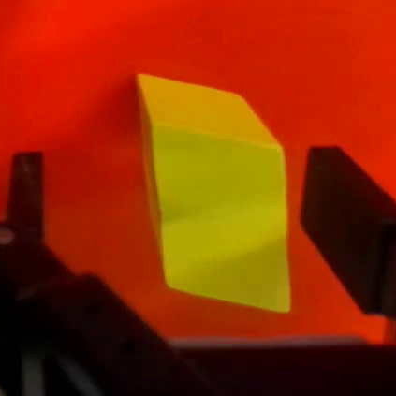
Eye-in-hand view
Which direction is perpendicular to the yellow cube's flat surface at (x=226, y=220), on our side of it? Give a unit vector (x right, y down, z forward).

(0.04, 0.18, -0.98)

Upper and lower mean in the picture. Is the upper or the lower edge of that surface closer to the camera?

The upper edge.

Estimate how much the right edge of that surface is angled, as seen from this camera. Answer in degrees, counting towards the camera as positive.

-5

